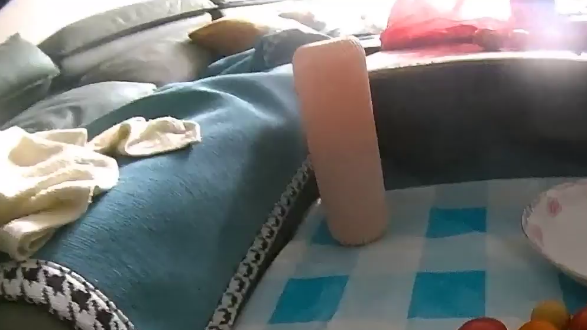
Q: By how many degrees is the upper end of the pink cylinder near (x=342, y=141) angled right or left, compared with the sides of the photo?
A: Left by 12 deg.
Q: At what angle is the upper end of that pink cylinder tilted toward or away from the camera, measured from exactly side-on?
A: Toward the camera by 16 deg.
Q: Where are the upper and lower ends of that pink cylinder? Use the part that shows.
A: (x=322, y=40) and (x=365, y=244)
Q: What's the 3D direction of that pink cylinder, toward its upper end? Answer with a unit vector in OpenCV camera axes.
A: x=-0.28, y=-0.92, z=-0.28
